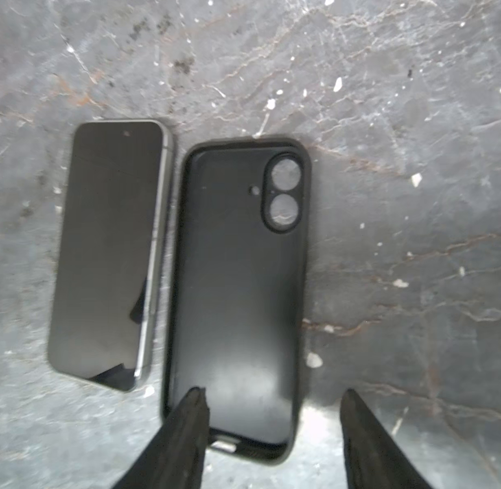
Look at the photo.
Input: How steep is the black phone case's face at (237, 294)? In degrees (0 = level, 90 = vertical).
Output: 0 degrees
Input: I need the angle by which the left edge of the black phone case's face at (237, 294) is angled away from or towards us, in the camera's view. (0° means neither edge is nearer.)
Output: 21 degrees away
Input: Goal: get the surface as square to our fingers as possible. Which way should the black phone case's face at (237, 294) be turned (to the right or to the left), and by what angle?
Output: Turn it 15 degrees right
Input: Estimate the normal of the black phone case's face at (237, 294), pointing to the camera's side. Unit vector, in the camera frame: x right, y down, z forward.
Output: [-0.32, -0.07, -0.95]
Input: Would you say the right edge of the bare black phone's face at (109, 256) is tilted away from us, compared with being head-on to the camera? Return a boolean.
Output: False
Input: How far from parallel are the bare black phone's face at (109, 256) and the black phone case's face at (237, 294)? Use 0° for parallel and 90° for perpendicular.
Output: 1 degree
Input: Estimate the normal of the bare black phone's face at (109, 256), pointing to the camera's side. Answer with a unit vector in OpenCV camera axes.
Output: [-0.31, -0.07, -0.95]
